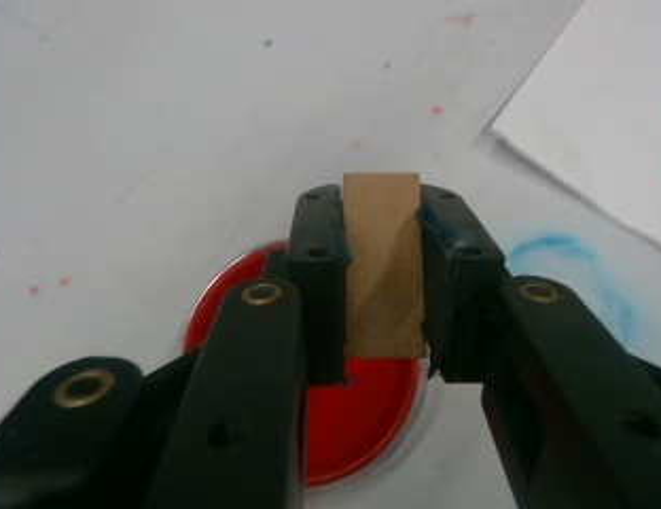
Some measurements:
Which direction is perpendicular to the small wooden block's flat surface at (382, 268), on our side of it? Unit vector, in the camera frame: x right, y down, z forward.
(-0.05, 0.00, -1.00)
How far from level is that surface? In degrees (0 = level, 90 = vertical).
15°
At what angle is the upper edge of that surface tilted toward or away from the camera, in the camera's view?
2° toward
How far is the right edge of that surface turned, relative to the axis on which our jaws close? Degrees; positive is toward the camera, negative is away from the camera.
0
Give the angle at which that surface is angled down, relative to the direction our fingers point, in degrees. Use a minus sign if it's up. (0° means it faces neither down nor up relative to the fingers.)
-17
